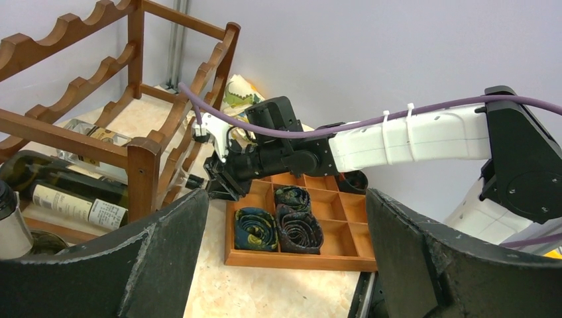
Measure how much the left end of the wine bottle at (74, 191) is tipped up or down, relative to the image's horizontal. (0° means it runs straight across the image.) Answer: Up by 22 degrees
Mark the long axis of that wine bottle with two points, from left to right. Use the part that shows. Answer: (3, 163) and (131, 215)
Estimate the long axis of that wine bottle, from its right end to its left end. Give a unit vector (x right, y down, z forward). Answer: x=-0.90, y=-0.42, z=-0.13
